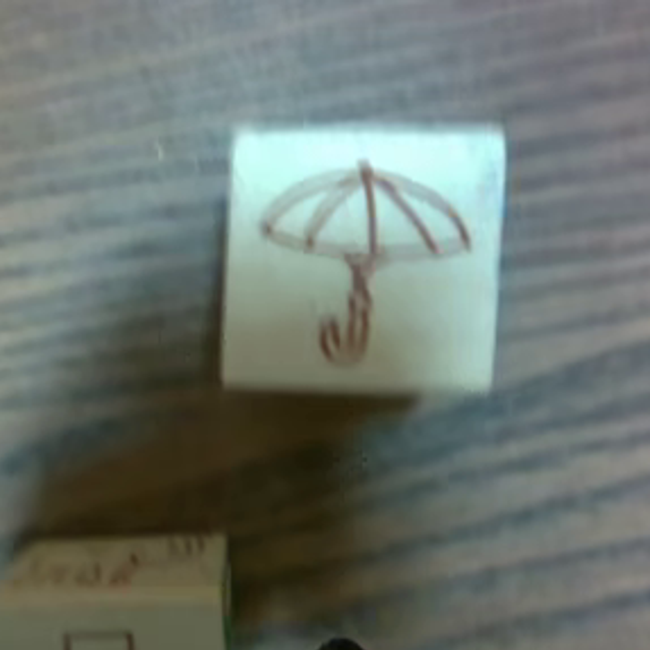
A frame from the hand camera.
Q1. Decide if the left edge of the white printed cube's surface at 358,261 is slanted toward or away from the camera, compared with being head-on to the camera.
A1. Toward.

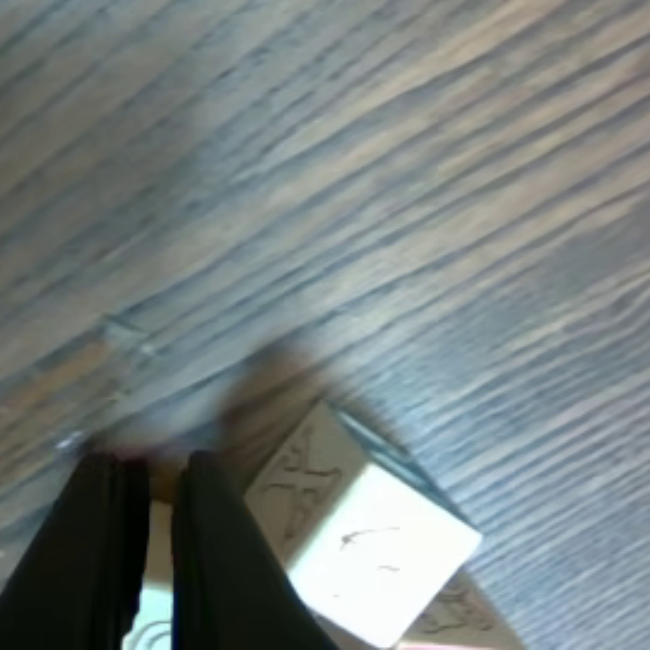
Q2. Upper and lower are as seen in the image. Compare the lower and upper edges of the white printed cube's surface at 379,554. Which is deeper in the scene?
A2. Lower.

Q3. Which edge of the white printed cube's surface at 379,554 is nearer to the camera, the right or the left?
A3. Left.

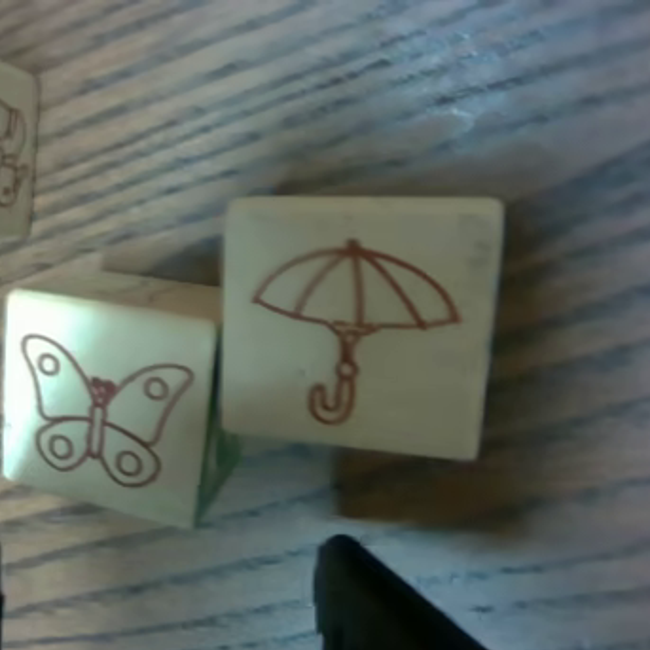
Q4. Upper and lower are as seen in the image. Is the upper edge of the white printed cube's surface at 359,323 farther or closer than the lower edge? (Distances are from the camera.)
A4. Closer.

